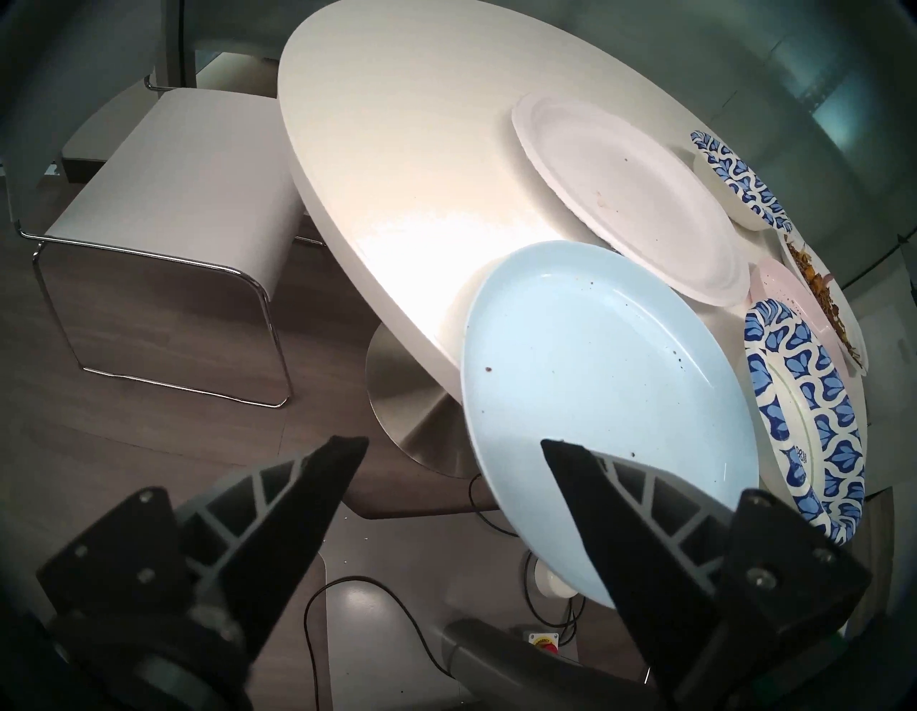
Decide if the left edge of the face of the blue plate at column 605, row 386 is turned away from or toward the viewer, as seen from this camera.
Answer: toward the viewer
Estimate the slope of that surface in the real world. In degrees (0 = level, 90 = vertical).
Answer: 1°
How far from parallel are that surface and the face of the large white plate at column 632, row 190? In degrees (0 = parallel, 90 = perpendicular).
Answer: 2°
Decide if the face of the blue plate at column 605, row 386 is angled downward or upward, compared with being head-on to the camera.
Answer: upward
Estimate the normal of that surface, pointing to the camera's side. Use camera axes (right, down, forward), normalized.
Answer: (0.35, -0.41, -0.84)
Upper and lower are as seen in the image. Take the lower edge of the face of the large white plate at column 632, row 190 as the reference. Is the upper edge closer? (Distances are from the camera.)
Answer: no
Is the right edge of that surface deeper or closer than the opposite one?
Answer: deeper
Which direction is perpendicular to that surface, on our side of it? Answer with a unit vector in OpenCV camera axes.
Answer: (0.36, -0.39, -0.85)
